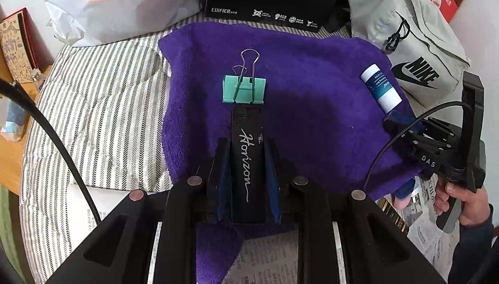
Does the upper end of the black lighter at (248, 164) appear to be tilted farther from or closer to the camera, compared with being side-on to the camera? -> Farther from the camera.
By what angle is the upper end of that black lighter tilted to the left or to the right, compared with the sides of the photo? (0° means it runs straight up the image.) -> 1° to the left.
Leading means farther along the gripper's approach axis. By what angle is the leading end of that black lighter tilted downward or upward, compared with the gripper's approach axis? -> 44° upward.
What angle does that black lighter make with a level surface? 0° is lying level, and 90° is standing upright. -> 4°.
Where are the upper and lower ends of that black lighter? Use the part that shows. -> (247, 105) and (249, 223)
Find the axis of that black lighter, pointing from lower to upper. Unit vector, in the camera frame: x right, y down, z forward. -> x=-0.02, y=-0.96, z=0.29
